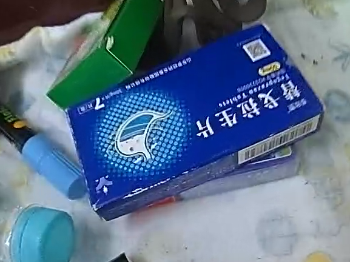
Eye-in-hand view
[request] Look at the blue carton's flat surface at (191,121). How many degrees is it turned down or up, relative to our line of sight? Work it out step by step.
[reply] Normal (right, down, forward): (-0.16, -0.49, -0.86)
Result: 31 deg up
